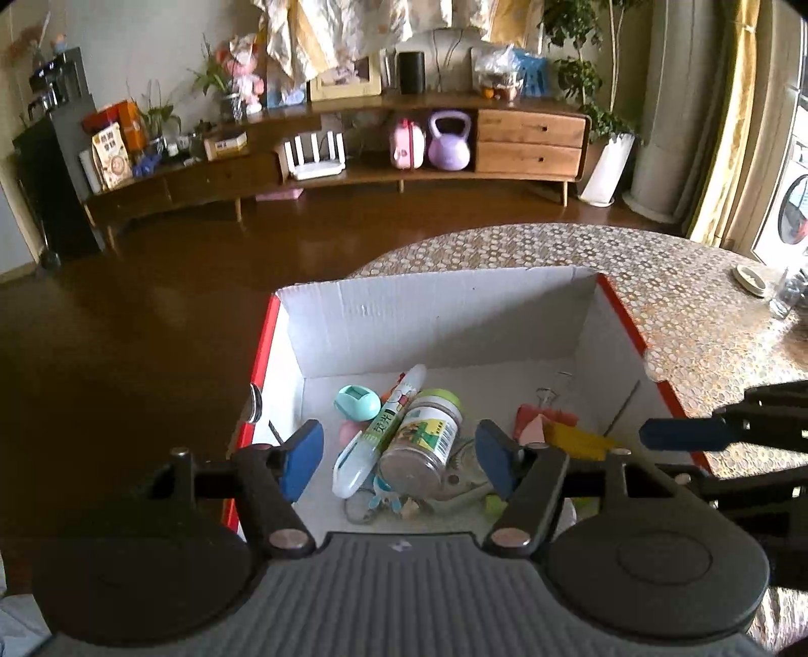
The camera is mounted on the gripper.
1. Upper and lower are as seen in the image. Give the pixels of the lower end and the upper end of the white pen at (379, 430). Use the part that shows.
(334, 495) and (423, 364)
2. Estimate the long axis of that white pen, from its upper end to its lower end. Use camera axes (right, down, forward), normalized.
x=-0.43, y=0.53, z=-0.73
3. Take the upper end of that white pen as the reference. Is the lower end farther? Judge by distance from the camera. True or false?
False
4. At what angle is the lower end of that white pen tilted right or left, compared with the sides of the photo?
Left by 34°
